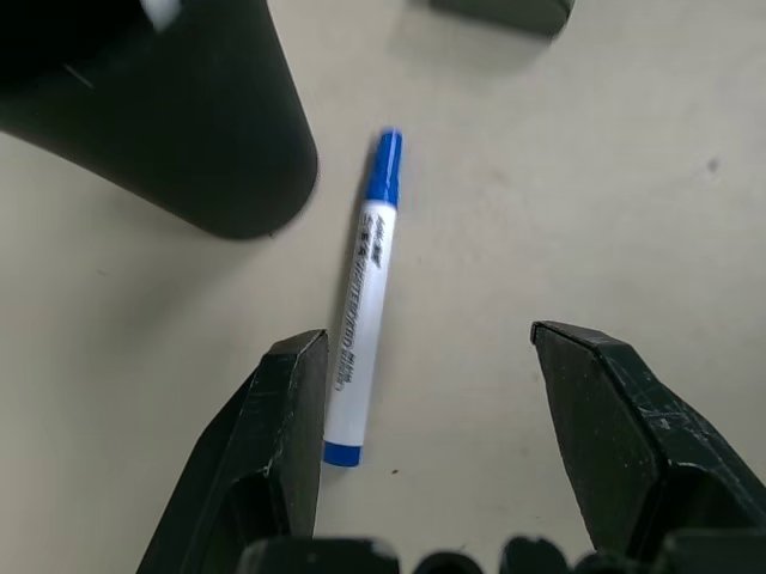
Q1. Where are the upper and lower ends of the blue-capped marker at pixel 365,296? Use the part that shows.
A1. 390,128 and 340,466

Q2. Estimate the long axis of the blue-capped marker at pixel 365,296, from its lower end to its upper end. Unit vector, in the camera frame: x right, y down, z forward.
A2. x=0.14, y=-0.99, z=0.06

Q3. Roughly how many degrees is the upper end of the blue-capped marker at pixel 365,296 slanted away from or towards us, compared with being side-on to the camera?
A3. 2° away from us

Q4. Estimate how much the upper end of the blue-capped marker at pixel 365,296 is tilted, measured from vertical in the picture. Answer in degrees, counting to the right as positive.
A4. 8

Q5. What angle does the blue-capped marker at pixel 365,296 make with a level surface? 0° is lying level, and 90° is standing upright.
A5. 4°

